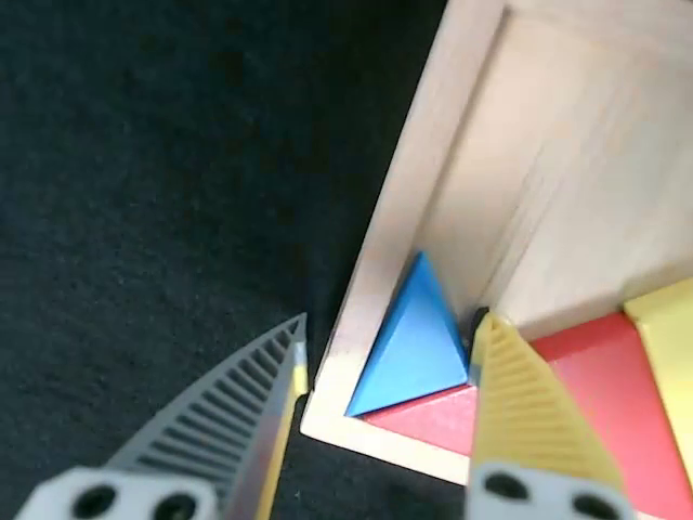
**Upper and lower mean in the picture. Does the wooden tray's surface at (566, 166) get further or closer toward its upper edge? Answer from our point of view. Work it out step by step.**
Normal (right, down, forward): (-0.06, 0.43, -0.90)
Result: Closer

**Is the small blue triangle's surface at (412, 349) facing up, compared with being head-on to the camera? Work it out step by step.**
Normal (right, down, forward): (-0.06, 0.40, -0.91)
Result: No

